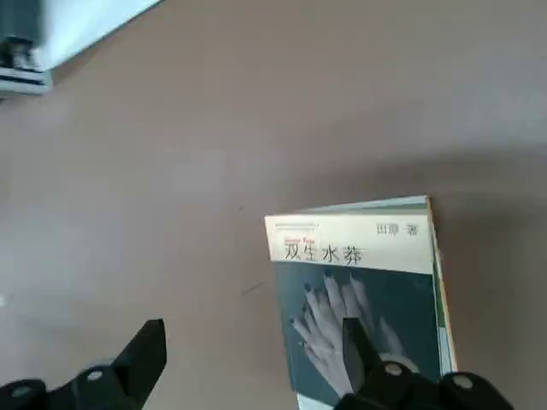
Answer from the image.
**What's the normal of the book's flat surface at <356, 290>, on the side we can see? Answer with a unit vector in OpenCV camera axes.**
x=-0.60, y=0.20, z=-0.77

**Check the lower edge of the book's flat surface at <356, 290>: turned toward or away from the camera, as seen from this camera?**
away

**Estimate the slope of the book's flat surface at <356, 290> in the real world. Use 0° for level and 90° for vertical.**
6°

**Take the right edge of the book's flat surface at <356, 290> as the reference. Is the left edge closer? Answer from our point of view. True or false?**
false

